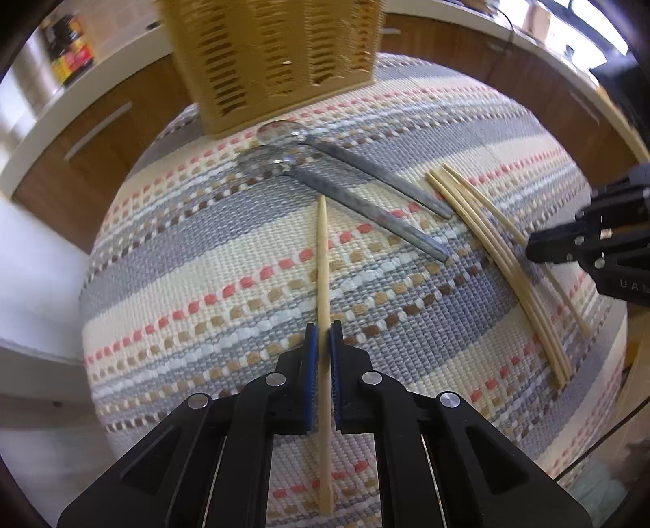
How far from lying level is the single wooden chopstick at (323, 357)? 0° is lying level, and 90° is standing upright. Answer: 0 deg
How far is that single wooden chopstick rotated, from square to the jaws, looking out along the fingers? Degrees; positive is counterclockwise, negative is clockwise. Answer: 1
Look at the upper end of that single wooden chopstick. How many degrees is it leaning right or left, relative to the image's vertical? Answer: left by 1 deg
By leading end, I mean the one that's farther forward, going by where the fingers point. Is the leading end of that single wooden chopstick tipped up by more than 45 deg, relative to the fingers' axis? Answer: yes
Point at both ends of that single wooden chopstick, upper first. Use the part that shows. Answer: (322, 194) and (325, 516)
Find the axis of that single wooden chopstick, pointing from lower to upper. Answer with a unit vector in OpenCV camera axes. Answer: (-0.01, -0.94, 0.34)
